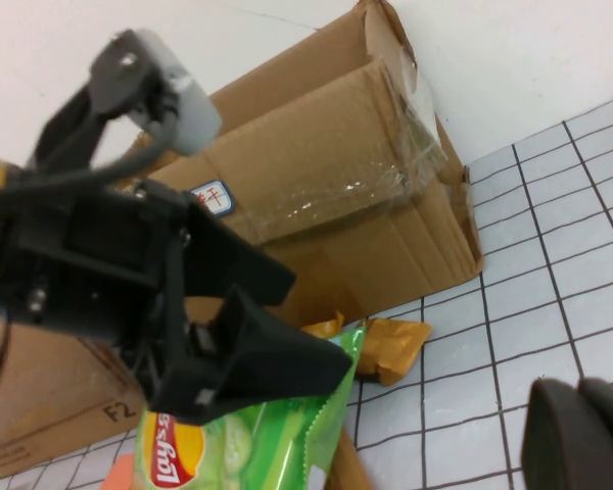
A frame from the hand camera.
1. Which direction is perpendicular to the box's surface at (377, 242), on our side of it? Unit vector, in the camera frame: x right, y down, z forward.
x=-0.06, y=0.66, z=-0.75
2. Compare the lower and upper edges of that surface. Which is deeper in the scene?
lower
